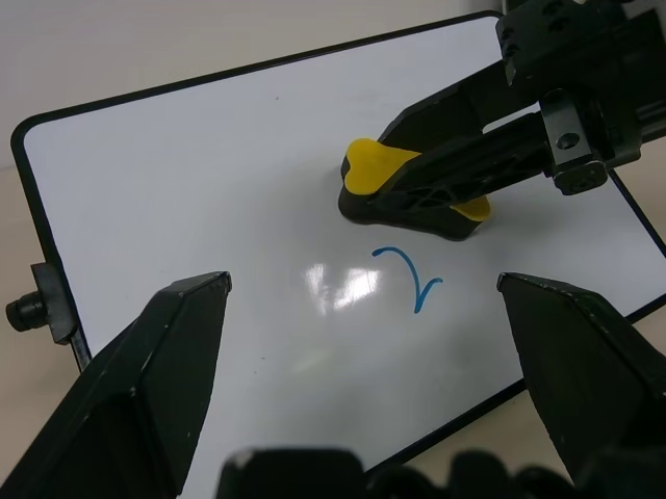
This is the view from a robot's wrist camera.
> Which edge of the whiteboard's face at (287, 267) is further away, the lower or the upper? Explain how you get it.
Normal (right, down, forward): [0.15, -0.33, -0.93]
Result: upper
